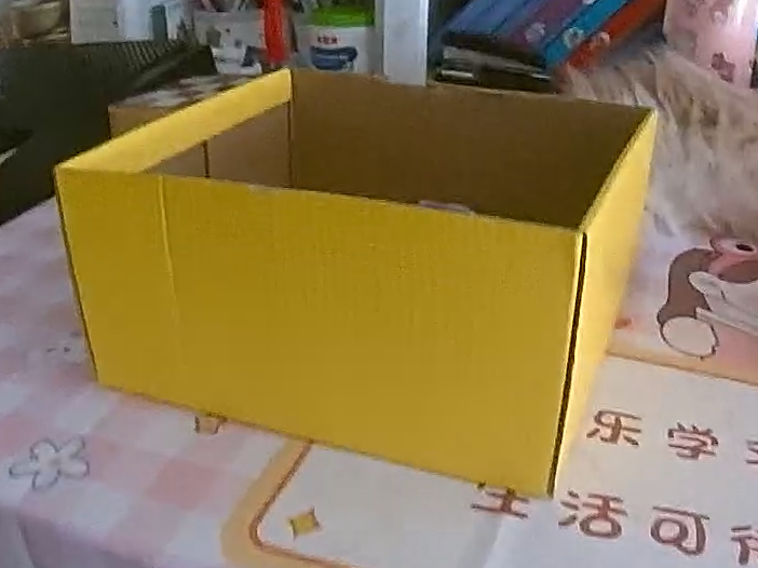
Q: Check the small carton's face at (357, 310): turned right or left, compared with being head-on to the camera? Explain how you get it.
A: Normal (right, down, forward): x=-0.40, y=0.43, z=-0.81
Result: Left.
